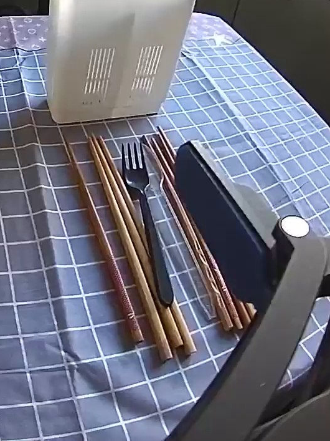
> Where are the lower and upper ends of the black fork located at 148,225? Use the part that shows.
168,305 and 126,143
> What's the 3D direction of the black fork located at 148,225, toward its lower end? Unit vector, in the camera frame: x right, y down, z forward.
[0.27, 0.82, -0.50]
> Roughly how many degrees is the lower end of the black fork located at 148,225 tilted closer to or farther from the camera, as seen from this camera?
Closer by 32°
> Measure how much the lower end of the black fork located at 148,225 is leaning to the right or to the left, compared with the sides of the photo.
Right by 15°
